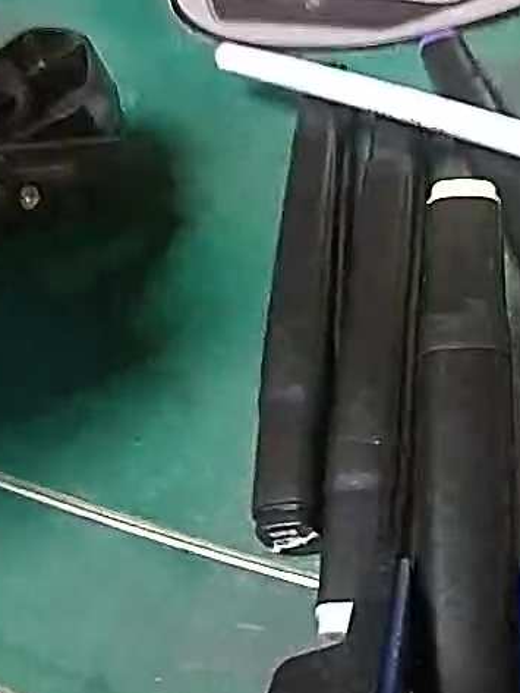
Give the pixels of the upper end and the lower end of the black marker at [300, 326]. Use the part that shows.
[323, 102] and [284, 551]
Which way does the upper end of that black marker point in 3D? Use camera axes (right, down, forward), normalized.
[0.09, -0.80, 0.60]
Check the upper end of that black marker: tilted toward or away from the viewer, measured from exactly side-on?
away from the viewer
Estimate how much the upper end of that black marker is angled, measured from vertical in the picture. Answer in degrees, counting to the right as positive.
5
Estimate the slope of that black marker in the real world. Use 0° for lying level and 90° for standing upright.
1°
